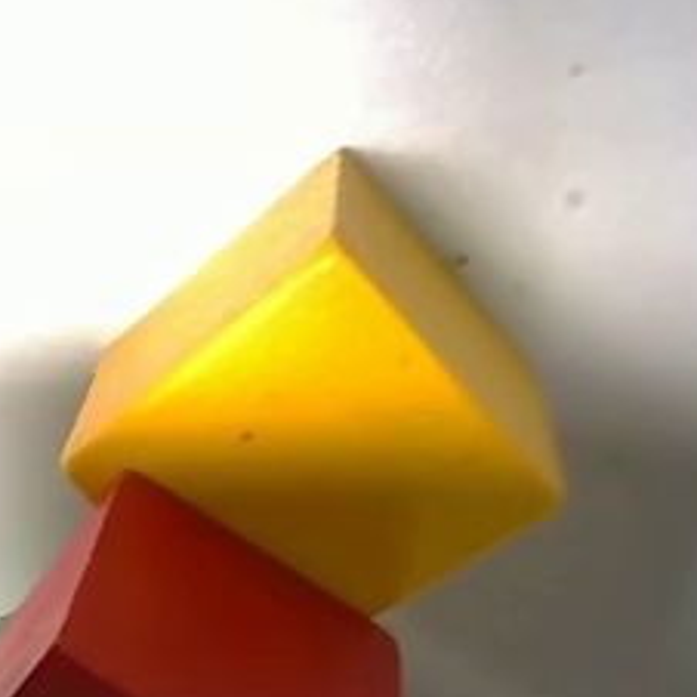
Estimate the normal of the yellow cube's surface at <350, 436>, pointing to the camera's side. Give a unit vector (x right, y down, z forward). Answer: (0.00, 0.40, -0.92)
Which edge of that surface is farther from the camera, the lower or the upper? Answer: the lower edge
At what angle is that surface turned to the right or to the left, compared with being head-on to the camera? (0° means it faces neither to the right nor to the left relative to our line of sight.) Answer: 0°
